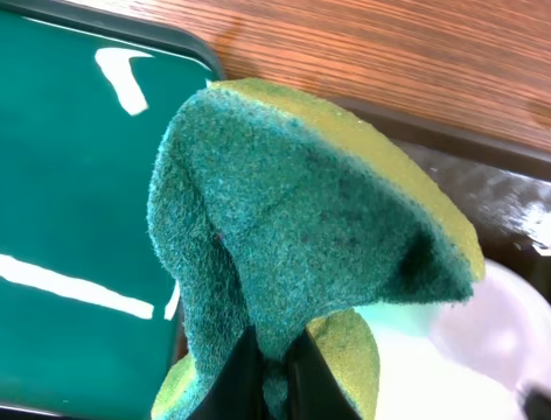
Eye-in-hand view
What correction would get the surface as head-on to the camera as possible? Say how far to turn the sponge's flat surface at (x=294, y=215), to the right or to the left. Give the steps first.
Normal (right, down, forward): [-0.21, 0.19, -0.96]
Result: Turn it to the right by 10 degrees.
